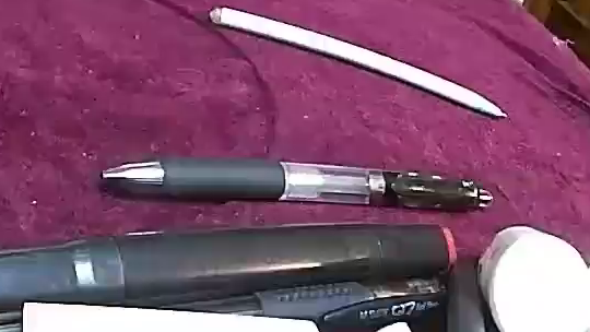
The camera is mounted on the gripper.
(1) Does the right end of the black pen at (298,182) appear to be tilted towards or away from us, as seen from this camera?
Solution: away
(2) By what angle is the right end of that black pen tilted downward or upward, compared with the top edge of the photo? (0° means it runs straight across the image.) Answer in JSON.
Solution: {"direction": "down", "degrees": 3}
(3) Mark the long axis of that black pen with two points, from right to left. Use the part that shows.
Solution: (492,198) and (101,179)
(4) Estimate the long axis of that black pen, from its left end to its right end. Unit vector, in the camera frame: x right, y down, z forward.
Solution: (0.87, 0.02, 0.50)
